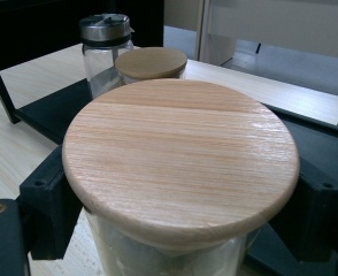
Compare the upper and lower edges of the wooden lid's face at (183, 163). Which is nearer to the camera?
lower
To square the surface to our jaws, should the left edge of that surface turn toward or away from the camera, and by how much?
turn it toward the camera by 1°
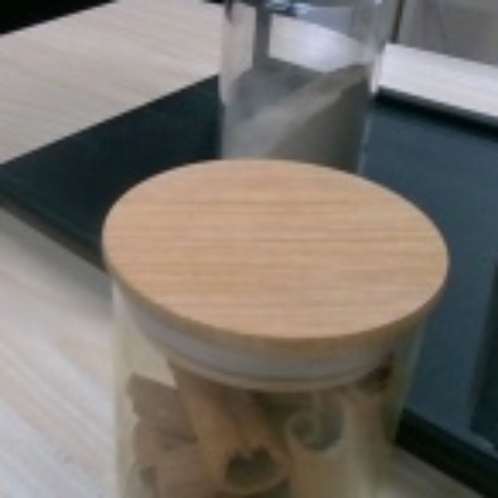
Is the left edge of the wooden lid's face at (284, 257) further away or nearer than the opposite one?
nearer
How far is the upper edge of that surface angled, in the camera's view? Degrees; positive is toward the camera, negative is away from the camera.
-56
